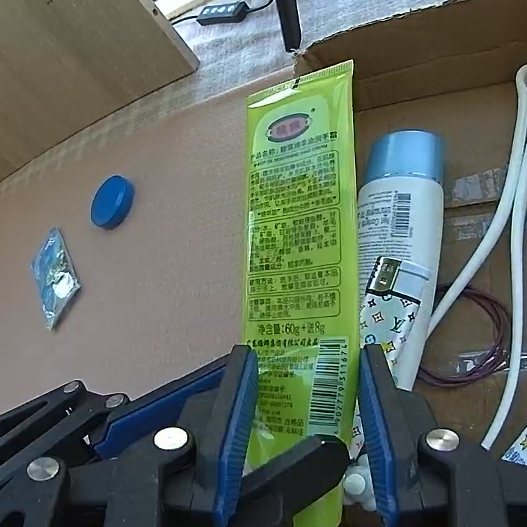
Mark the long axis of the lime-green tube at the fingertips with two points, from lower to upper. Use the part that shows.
[307, 467] and [296, 60]
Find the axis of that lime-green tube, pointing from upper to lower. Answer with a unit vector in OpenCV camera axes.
(0.01, 0.98, -0.20)
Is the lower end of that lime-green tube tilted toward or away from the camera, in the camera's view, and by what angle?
14° toward
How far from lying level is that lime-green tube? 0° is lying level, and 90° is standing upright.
10°
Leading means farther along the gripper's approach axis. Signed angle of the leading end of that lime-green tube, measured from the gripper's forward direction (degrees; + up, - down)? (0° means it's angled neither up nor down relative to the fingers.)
62
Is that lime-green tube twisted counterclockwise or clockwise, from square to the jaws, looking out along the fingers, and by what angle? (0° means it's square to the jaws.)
2° counterclockwise
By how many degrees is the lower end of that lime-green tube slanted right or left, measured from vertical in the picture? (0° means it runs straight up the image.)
2° right
